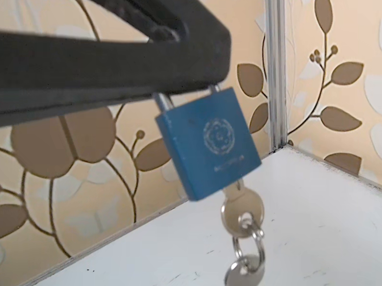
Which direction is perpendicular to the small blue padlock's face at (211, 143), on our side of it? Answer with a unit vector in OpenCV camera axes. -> (0.33, -0.11, -0.94)
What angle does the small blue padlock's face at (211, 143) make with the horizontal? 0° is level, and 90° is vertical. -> 63 degrees
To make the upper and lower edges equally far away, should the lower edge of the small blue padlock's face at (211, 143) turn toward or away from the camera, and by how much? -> turn it 7 degrees away from the camera
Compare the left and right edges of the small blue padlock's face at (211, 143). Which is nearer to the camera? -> left
